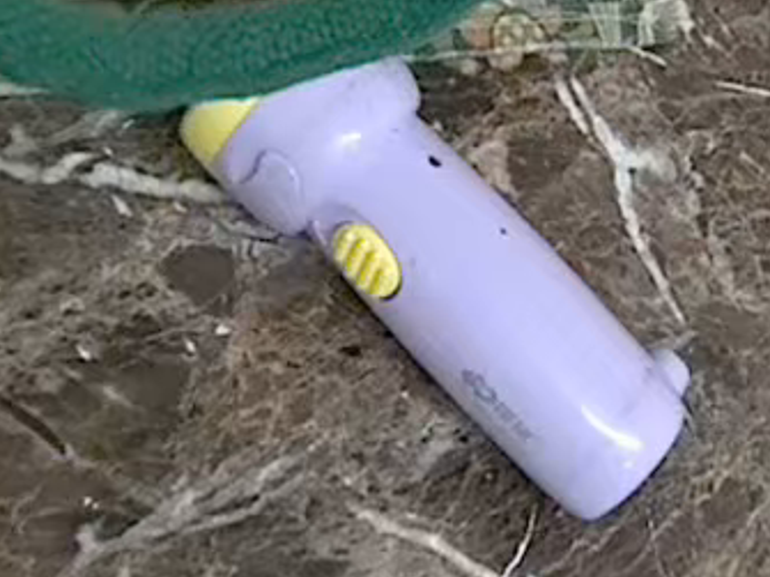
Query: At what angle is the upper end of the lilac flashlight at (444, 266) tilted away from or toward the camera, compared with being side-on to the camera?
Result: 4° toward the camera
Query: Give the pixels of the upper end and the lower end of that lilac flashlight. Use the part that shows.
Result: (236, 55) and (649, 474)
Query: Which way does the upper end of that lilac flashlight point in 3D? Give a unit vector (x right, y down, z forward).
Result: [-0.72, -0.69, -0.05]
